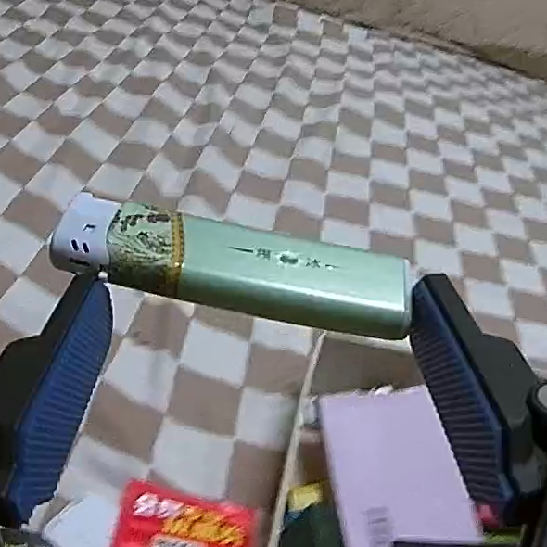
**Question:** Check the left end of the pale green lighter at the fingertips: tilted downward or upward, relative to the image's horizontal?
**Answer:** up

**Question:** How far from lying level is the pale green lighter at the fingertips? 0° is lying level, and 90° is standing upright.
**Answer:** 7°

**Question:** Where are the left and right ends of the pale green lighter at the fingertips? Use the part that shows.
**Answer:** (53, 226) and (415, 303)

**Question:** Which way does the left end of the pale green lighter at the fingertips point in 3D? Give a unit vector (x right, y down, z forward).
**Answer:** (-0.98, -0.20, -0.03)

